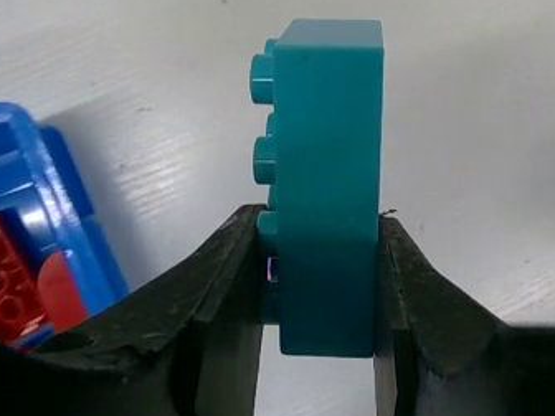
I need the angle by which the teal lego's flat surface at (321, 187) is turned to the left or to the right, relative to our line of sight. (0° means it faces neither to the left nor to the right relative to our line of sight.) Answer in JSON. {"direction": "left", "degrees": 6}
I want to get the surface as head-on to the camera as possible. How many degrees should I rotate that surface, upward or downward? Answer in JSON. {"turn": "up", "degrees": 22}
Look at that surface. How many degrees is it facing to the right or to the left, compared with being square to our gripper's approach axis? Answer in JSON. {"direction": "left", "degrees": 4}
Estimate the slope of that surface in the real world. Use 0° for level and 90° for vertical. 25°
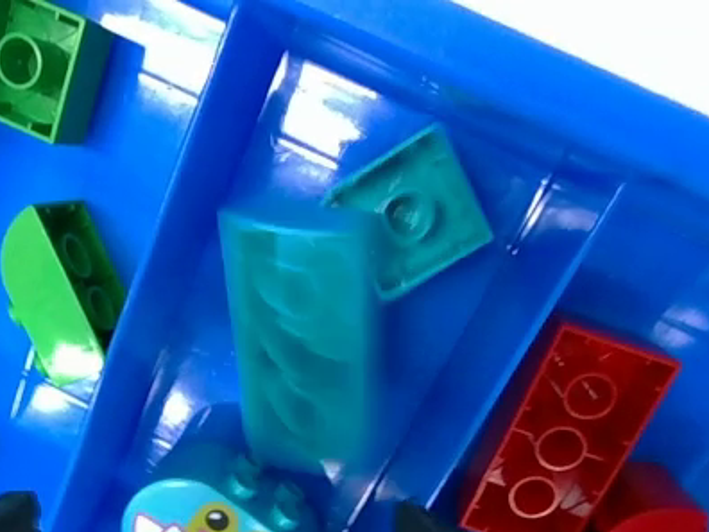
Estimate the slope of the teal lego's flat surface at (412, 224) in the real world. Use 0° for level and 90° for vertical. 4°
